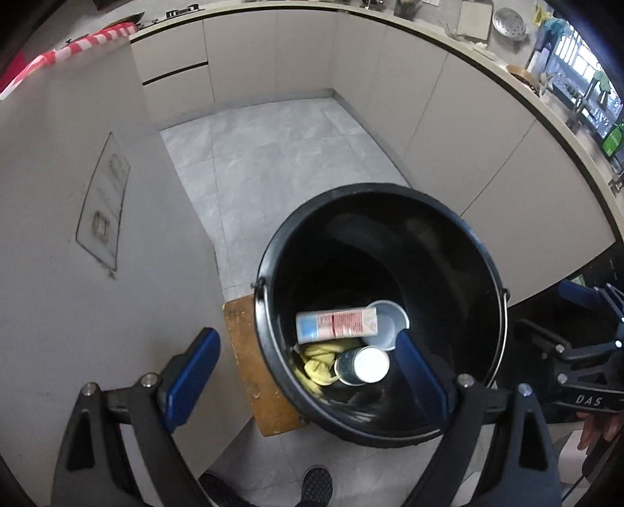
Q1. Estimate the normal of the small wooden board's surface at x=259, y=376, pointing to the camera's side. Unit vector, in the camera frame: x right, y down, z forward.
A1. x=0.12, y=-0.45, z=-0.89

